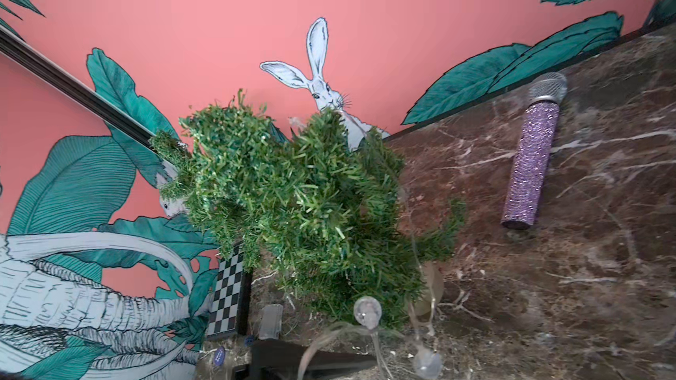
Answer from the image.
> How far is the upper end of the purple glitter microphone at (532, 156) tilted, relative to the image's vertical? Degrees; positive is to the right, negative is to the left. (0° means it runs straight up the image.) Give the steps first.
Ends: upper (554, 72); lower (514, 229)
Result: 14
